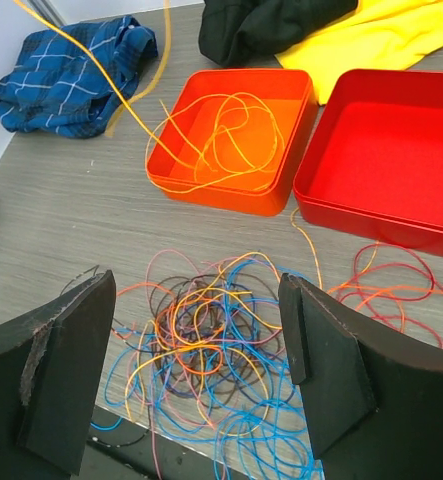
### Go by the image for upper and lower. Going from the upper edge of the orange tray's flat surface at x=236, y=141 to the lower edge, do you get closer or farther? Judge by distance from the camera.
Closer.

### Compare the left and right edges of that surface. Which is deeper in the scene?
Left.

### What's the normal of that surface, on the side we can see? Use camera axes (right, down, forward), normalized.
[-0.33, -0.40, -0.85]

